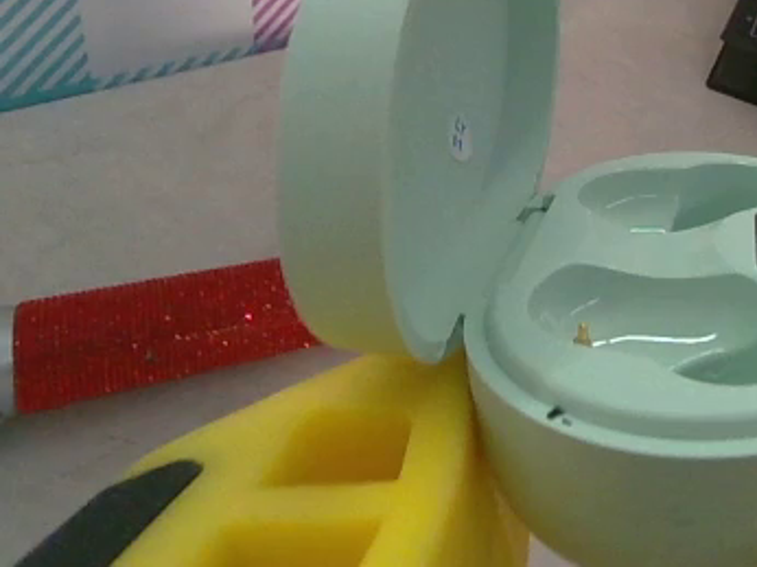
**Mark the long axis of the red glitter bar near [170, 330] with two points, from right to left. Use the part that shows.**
[311, 299] and [0, 367]

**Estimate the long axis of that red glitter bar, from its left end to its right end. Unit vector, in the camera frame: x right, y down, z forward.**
(0.96, -0.17, 0.22)

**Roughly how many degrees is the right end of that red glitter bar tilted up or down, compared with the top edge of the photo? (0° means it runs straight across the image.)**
Up by 12 degrees

